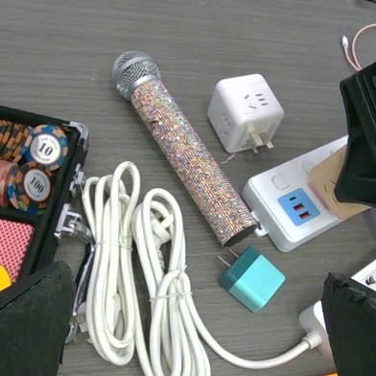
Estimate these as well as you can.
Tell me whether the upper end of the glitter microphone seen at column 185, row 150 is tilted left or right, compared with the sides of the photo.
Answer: Left.
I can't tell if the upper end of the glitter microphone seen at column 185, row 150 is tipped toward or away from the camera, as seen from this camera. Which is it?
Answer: Away from the camera.
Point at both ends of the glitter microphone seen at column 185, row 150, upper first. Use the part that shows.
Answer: column 121, row 54 and column 243, row 238
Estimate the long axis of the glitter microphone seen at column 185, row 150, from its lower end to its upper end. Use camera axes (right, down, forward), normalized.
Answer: (-0.51, -0.78, 0.36)
